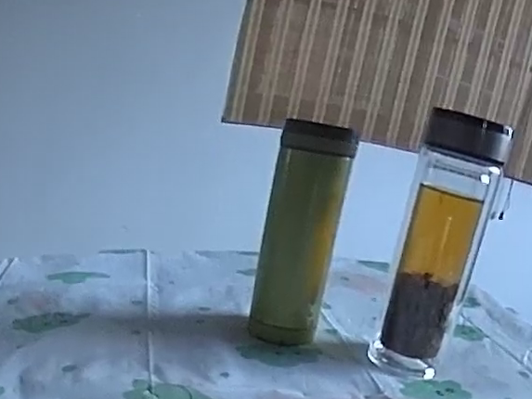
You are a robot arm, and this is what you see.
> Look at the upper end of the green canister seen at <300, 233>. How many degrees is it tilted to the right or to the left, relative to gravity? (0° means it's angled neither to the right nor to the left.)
0°.
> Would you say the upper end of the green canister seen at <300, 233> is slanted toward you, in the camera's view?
Yes.
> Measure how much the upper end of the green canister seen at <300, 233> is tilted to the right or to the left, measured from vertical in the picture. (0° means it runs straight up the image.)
Right by 12°.
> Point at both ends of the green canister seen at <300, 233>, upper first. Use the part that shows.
<325, 123> and <278, 344>
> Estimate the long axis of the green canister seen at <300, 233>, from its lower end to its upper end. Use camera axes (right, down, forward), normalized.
(0.16, -0.98, -0.14)
